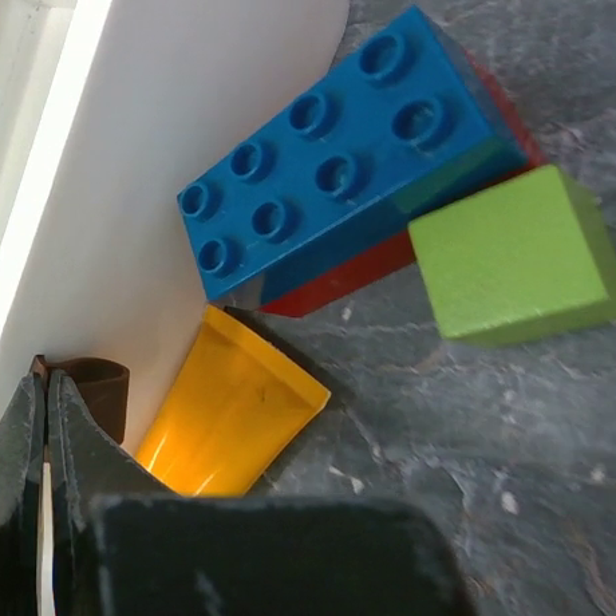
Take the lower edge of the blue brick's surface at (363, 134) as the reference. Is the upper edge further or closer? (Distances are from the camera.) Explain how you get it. Normal (right, down, forward): (-0.43, -0.09, -0.90)
Result: further
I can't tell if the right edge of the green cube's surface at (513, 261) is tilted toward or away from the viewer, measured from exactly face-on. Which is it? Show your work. Normal (right, down, forward): (-0.50, -0.09, -0.86)
Result: toward
